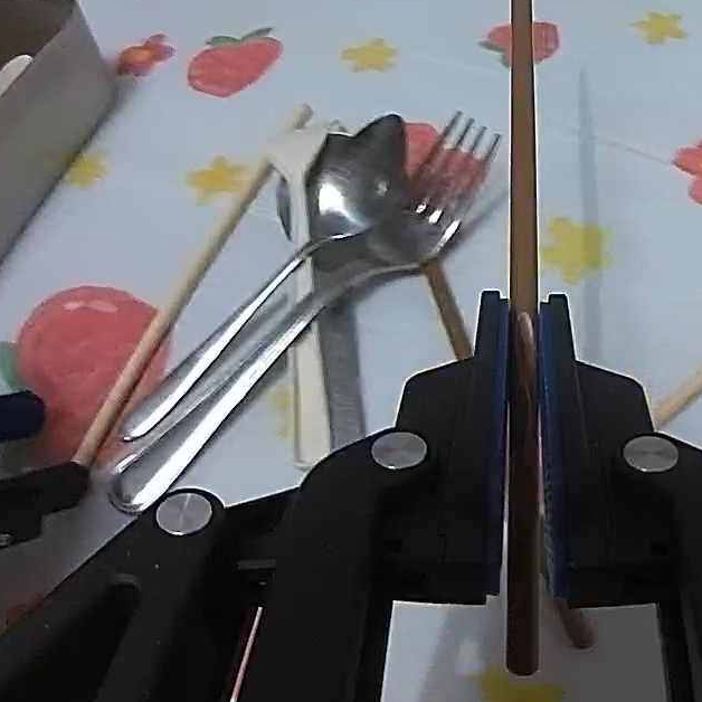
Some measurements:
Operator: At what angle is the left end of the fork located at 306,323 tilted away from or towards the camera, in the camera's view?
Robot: towards by 1°
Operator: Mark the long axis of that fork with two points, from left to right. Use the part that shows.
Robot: 110,501 and 506,142
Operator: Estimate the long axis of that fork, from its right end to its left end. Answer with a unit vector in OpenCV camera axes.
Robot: [-0.73, 0.68, -0.04]
